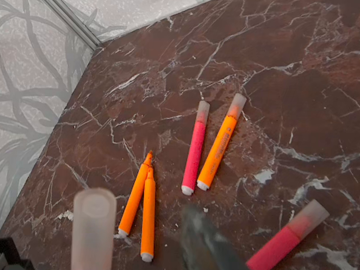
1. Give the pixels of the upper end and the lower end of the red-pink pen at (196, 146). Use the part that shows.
(204, 101) and (186, 195)
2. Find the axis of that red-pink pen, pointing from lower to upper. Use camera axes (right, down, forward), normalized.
(0.24, -0.84, 0.48)
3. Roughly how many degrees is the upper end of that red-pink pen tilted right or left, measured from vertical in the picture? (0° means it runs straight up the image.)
11° right.
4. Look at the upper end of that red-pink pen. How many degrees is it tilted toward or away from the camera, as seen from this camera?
28° away.
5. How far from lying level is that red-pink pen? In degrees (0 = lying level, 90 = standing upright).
0°.
